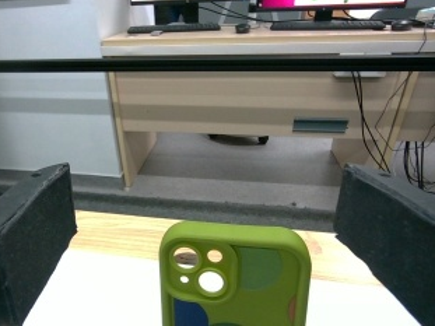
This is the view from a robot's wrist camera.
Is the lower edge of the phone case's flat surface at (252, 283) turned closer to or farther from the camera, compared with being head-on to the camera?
farther

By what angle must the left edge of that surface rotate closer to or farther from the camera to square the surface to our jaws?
turn it closer to the camera by 10°

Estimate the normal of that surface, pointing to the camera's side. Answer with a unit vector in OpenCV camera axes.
(-0.04, 0.28, -0.96)

